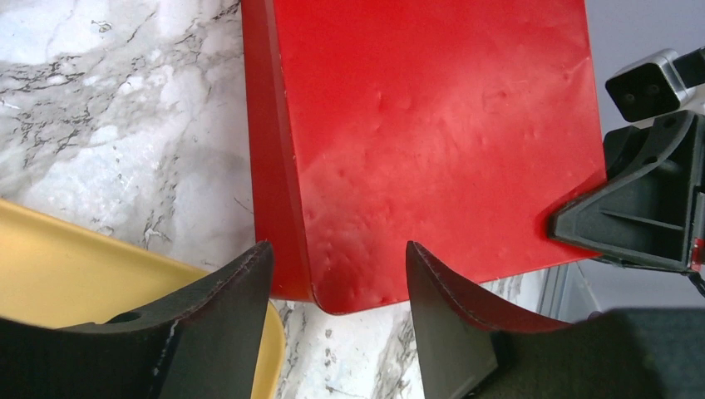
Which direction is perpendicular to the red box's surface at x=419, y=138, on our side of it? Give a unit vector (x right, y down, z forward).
[0.33, -0.06, -0.94]
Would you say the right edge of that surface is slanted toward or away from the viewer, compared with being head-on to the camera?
Away from the viewer.
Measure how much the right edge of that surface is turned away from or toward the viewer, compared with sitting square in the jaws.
19° away from the viewer.
